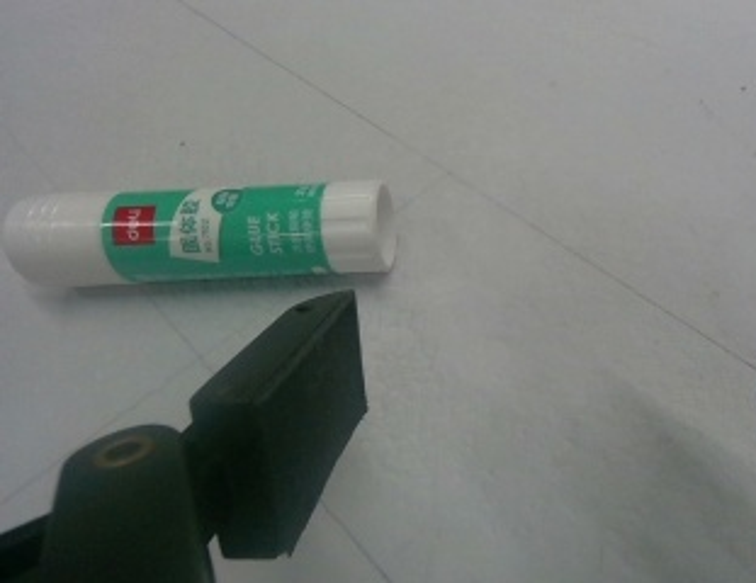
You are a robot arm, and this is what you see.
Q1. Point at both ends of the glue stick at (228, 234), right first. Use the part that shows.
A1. (394, 225) and (3, 246)

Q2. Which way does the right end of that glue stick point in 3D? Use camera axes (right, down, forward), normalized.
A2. x=0.97, y=-0.05, z=-0.24

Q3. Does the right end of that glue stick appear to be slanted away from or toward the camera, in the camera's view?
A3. toward

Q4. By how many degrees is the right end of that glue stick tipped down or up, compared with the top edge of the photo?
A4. up by 3°

